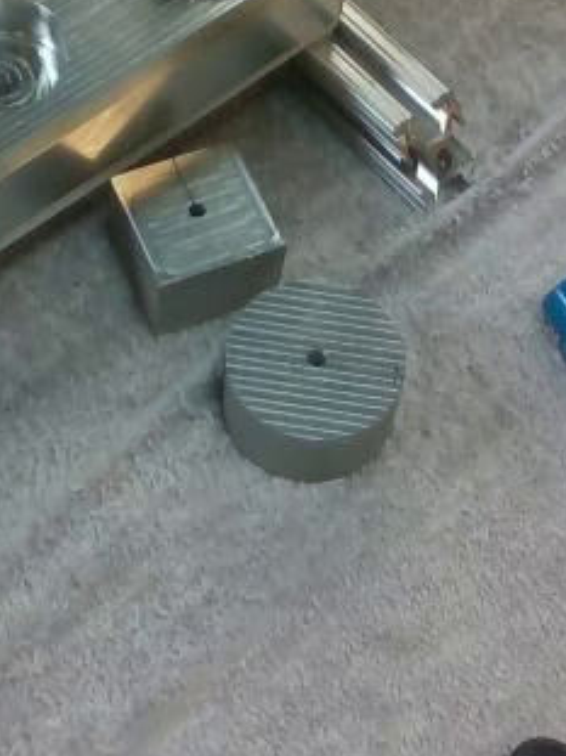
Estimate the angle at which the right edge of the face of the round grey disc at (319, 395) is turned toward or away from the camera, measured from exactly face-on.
away by 5 degrees

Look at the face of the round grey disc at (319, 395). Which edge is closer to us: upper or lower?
lower

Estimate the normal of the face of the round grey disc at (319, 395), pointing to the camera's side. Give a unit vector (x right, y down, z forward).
x=0.05, y=-0.46, z=-0.89

